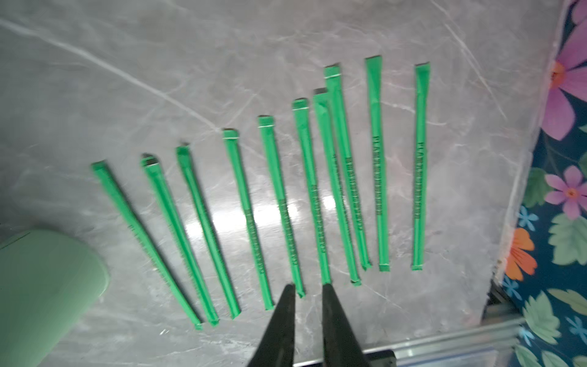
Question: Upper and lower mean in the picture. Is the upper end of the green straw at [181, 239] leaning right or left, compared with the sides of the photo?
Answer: Left.

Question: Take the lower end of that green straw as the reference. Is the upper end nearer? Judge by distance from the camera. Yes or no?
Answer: Yes.

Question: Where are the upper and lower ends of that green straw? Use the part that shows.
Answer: [147, 155] and [216, 324]

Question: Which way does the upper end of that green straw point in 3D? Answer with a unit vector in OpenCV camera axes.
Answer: (-0.14, -0.90, -0.41)

